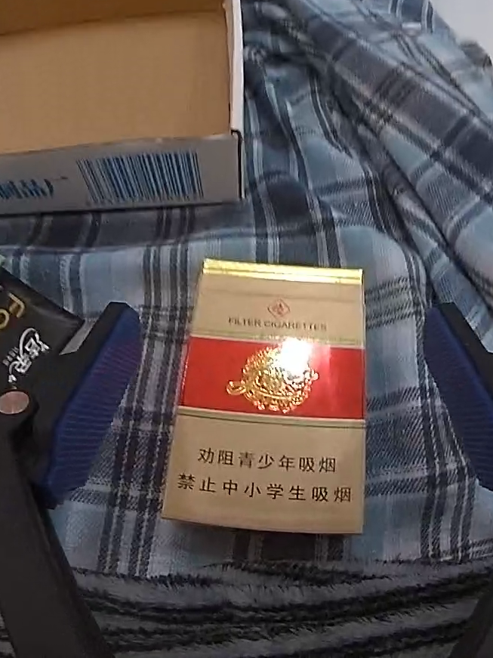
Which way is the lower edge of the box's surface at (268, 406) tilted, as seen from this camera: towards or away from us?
Towards us
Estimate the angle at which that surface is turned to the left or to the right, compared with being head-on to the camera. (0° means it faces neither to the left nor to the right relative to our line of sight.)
0°
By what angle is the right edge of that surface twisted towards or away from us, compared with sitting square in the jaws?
Away from us by 1°
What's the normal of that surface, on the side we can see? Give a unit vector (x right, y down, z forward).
[-0.04, -0.42, -0.91]
